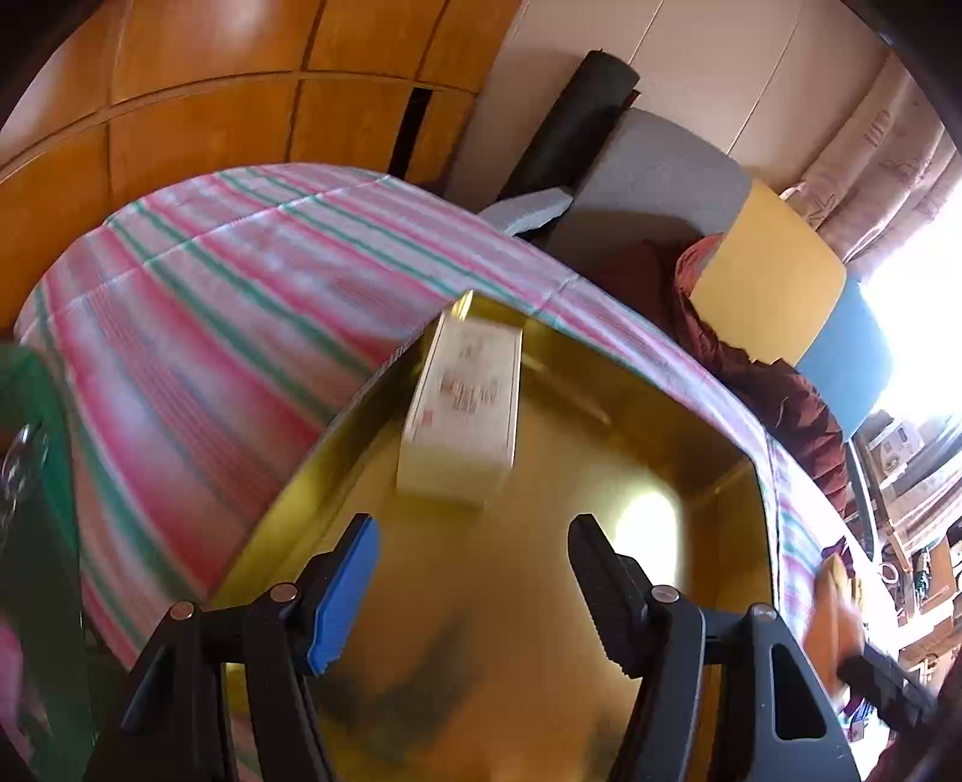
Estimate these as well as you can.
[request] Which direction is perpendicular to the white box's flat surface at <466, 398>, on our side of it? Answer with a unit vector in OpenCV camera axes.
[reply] (0.24, -0.65, -0.72)
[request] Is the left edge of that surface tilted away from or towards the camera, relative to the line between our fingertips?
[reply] Towards the camera
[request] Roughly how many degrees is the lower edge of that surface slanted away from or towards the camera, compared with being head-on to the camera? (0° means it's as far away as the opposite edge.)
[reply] Towards the camera by 41°
